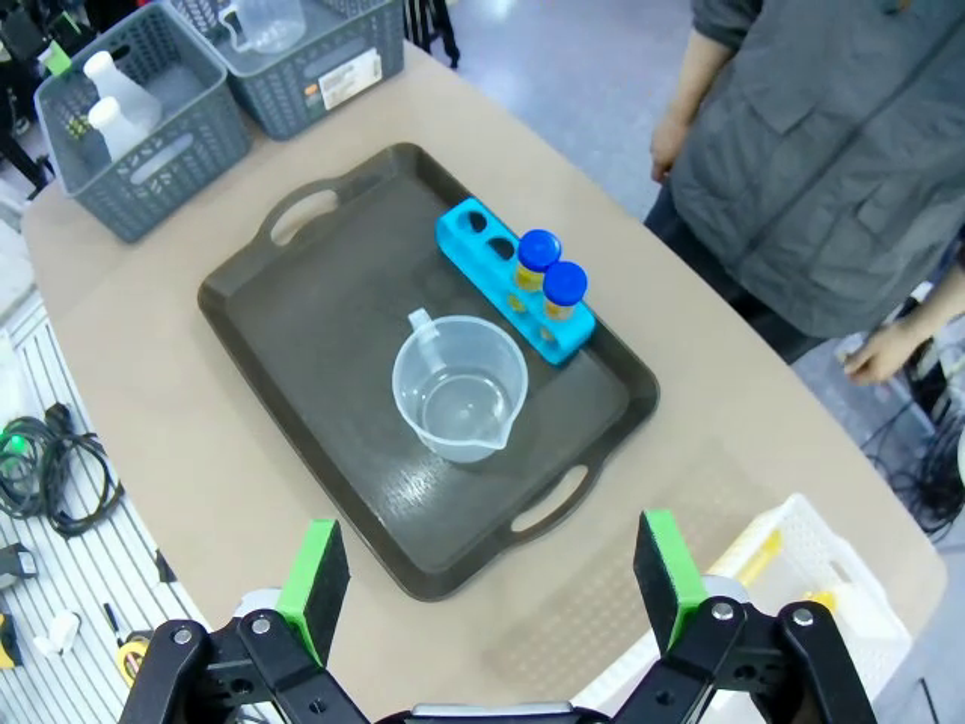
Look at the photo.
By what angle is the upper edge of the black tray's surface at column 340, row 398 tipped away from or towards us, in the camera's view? away from us by 16 degrees
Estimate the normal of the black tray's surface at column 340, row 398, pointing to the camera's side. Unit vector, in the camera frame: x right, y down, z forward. x=-0.01, y=-0.33, z=-0.94
